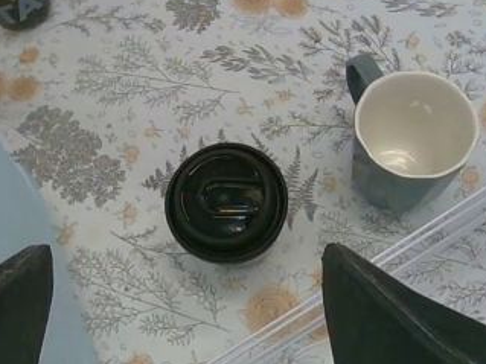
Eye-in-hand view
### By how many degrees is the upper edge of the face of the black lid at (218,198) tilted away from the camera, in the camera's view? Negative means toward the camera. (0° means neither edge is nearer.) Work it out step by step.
Normal (right, down, forward): x=-0.08, y=-0.33, z=-0.94
Result: 18

